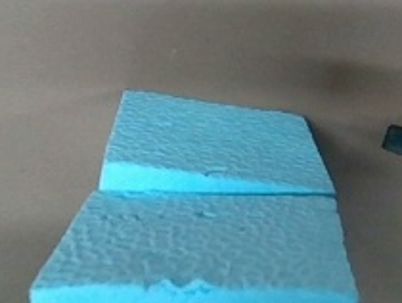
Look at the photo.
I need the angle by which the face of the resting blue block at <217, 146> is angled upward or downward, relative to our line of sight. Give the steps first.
Normal (right, down, forward): [0.13, -0.94, -0.31]
Result: 72 deg upward.
